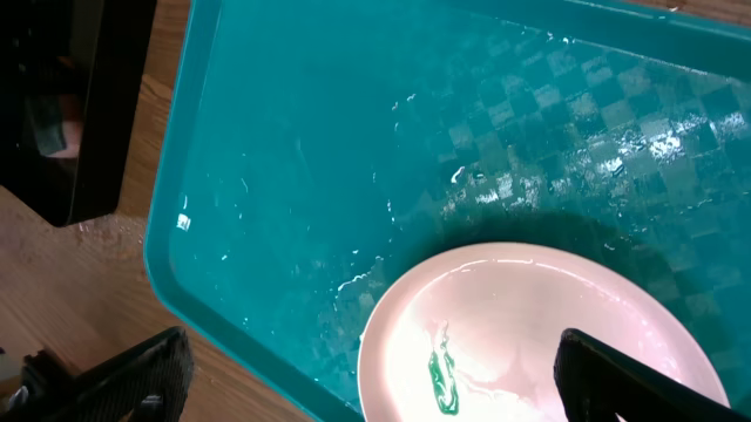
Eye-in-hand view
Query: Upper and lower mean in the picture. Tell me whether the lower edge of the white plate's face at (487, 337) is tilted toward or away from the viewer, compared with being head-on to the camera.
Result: away
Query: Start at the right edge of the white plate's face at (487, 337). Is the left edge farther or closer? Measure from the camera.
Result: farther
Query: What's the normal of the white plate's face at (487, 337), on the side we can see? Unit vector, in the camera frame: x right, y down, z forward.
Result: [-0.39, 0.14, -0.91]
